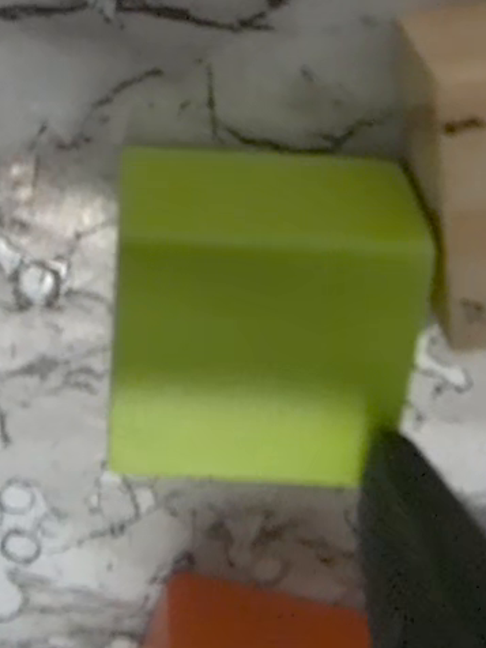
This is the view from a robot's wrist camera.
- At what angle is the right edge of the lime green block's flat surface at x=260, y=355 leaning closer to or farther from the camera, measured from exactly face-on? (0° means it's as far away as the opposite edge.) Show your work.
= Normal (right, down, forward): (0.08, 0.64, -0.76)
Result: 7° farther.
